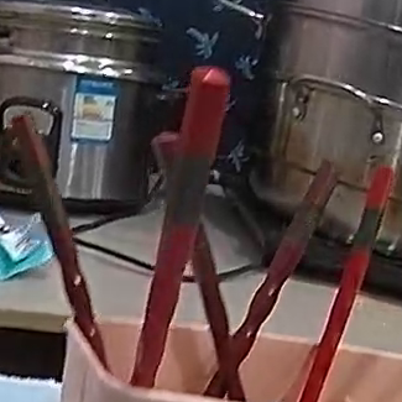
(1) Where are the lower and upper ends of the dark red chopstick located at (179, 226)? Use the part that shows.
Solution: (141, 387) and (213, 67)
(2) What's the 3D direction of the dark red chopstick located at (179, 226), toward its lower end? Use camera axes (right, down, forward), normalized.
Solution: x=-0.22, y=0.85, z=0.48
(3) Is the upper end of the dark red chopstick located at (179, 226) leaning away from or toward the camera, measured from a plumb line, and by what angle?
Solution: 17° toward the camera.
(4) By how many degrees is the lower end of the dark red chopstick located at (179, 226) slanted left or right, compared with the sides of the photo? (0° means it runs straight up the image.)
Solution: 13° left.
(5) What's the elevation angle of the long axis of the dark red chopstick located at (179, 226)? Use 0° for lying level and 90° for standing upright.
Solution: 73°.
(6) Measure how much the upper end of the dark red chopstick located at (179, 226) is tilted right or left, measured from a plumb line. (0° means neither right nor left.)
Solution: 2° right.
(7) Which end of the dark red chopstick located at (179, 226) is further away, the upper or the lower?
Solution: The lower end.
